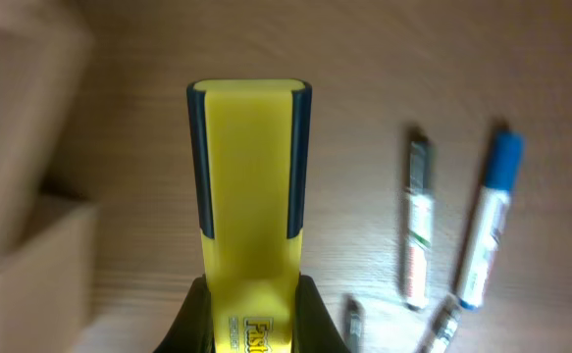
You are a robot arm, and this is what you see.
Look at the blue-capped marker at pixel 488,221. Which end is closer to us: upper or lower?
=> the upper end
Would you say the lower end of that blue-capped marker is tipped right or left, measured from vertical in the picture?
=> left
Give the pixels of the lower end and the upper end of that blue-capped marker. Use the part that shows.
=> 466,309 and 510,132
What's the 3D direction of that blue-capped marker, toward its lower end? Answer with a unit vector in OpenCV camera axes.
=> x=-0.02, y=0.95, z=0.32
